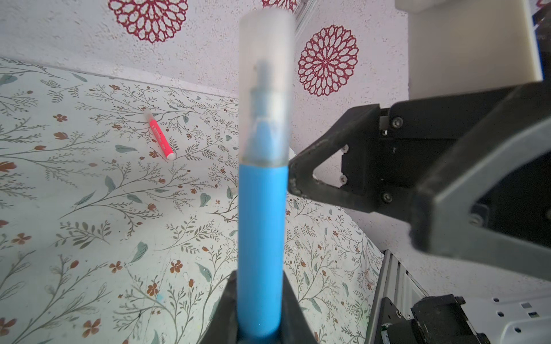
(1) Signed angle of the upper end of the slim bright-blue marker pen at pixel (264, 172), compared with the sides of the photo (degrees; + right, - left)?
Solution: 1
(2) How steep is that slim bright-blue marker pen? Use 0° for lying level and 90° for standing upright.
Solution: 48 degrees
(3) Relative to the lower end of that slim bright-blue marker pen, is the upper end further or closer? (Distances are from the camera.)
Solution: Closer
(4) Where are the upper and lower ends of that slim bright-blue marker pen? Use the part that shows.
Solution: (265, 7) and (262, 339)
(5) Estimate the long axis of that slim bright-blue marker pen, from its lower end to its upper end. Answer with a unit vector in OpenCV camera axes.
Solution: (0.02, -0.98, -0.17)
